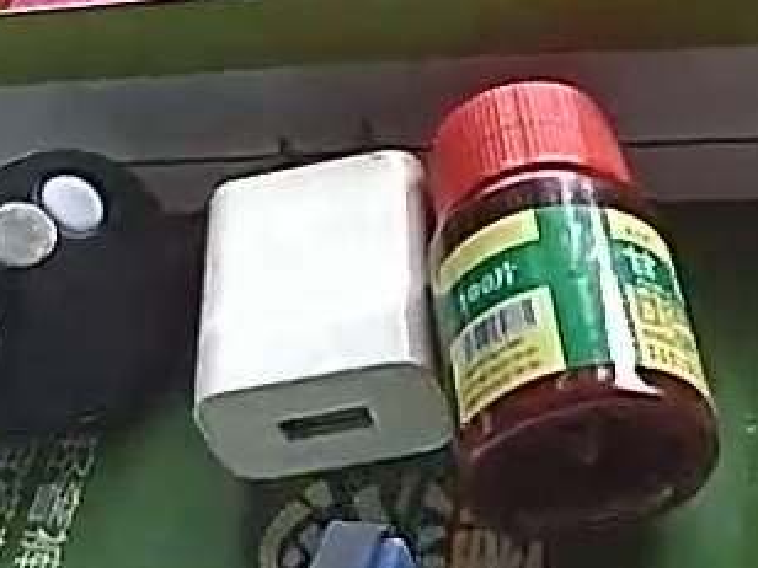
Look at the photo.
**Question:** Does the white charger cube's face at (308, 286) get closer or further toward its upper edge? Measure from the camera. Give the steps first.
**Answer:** Normal (right, down, forward): x=-0.25, y=-0.64, z=-0.73
Result: further

